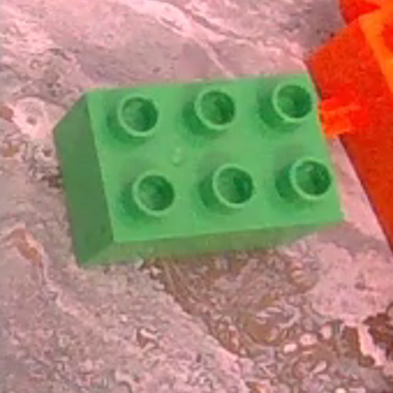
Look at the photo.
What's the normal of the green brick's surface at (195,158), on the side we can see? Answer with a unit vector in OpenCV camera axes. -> x=0.45, y=-0.30, z=-0.84
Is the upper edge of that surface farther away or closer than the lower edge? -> Farther away.
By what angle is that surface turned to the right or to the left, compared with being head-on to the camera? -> To the right by 28 degrees.
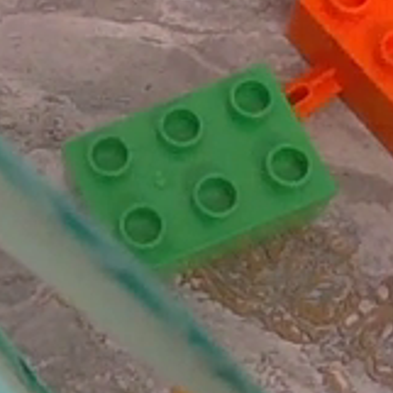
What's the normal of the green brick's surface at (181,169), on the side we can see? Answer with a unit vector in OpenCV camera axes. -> x=0.11, y=-0.29, z=-0.95
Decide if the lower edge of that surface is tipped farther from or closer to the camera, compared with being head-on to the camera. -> Closer to the camera.
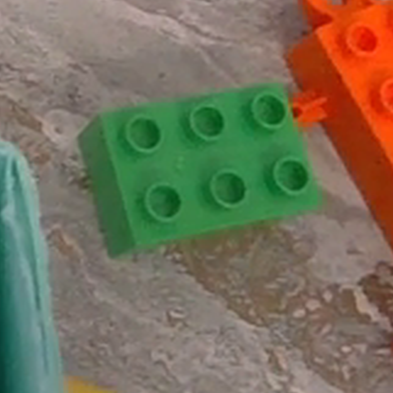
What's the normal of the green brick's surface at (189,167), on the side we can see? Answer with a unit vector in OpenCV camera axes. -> x=0.36, y=-0.22, z=-0.91
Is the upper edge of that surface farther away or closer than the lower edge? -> Farther away.
